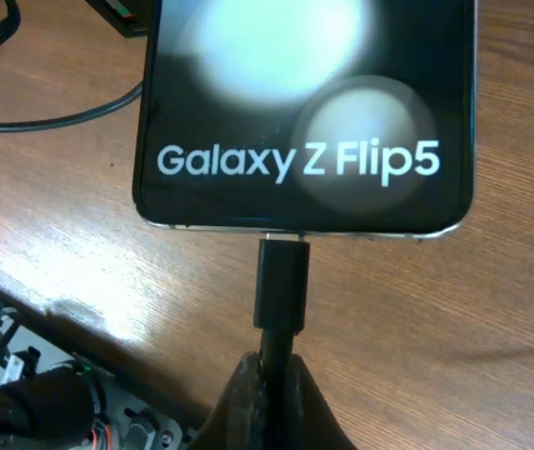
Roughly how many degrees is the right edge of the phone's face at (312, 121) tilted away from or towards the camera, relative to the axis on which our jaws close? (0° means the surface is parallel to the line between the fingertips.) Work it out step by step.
Normal (right, down, forward): (-0.21, -0.12, -0.97)
Line between the fingertips: (1.00, 0.01, -0.03)
Result: 10 deg towards
